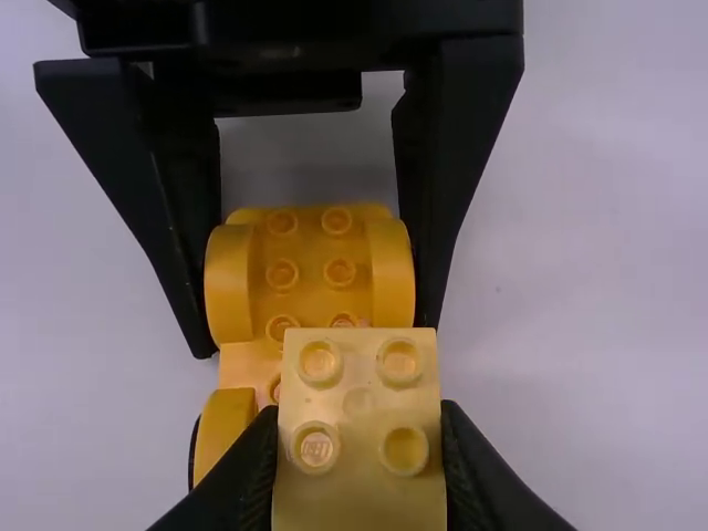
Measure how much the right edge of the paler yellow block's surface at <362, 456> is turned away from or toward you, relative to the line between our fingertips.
0°
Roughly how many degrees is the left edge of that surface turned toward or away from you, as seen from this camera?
0°
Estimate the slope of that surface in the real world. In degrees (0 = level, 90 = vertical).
3°
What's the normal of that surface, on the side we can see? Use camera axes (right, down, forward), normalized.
x=-0.02, y=-0.36, z=-0.93
